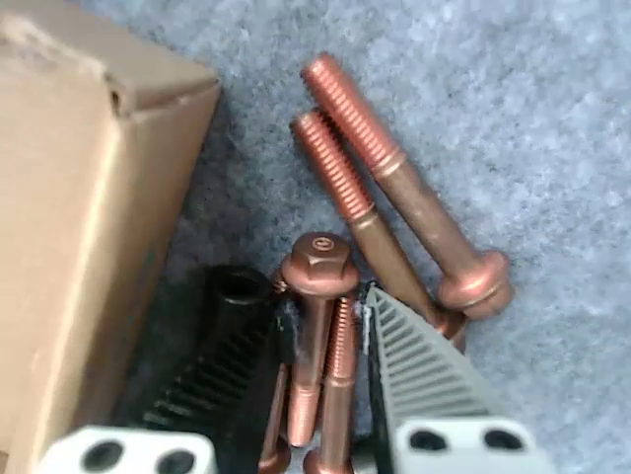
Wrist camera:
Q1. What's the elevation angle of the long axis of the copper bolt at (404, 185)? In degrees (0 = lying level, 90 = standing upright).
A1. 7°

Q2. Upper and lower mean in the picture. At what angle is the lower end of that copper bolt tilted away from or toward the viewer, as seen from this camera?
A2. away from the viewer by 14°

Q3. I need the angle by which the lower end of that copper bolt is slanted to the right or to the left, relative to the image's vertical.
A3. to the right by 36°

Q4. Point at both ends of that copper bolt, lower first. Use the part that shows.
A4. (496, 312) and (314, 59)

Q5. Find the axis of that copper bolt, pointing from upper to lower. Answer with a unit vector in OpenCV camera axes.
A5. (0.61, 0.77, 0.19)

